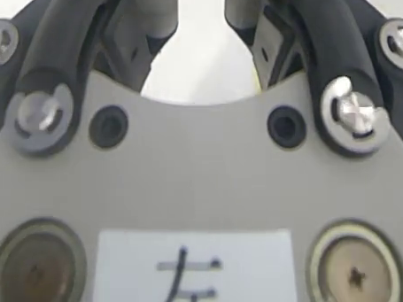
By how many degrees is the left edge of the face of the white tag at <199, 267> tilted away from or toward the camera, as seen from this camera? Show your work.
Normal (right, down, forward): [0.07, -0.11, -0.99]
Result: 4 degrees toward.

